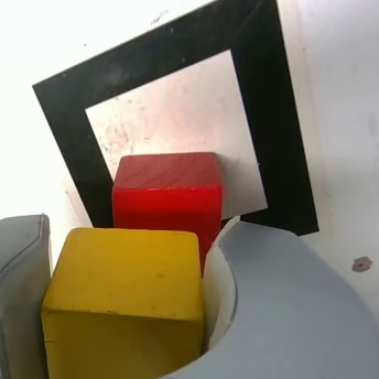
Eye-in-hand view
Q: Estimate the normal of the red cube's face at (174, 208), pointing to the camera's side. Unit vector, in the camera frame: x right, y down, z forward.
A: x=0.01, y=0.31, z=-0.95
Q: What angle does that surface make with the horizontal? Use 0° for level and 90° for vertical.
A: 5°
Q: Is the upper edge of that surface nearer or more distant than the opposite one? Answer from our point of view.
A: nearer
